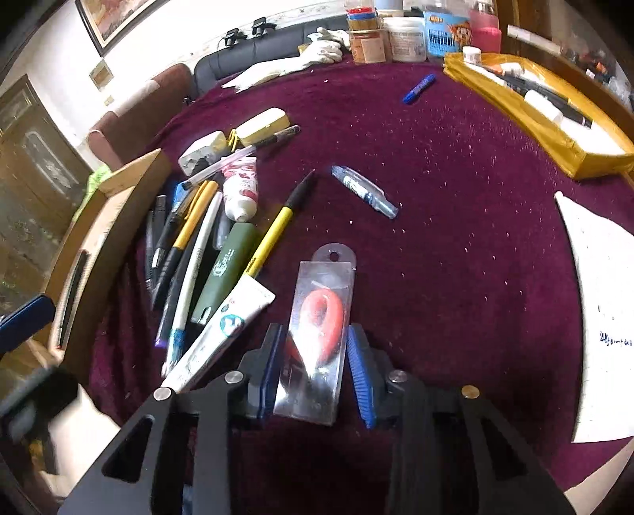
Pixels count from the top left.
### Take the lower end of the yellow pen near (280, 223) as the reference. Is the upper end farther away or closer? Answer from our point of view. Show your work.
Ends: upper (315, 171); lower (248, 276)
Axis, lower to upper (right, down, forward): [0.42, -0.82, 0.40]
Result: Farther away

